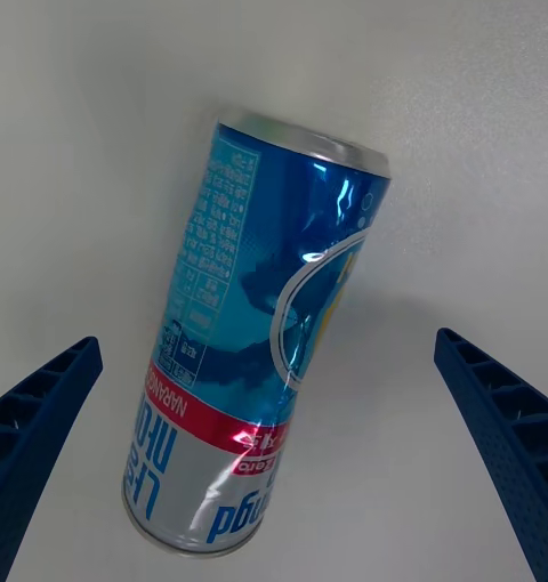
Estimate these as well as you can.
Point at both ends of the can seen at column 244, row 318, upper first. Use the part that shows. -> column 298, row 126 and column 178, row 551
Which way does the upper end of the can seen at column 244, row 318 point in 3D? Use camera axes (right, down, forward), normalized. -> (0.26, -0.89, -0.37)
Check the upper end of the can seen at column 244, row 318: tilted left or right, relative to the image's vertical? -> Right.
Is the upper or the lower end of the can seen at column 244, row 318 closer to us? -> Upper.
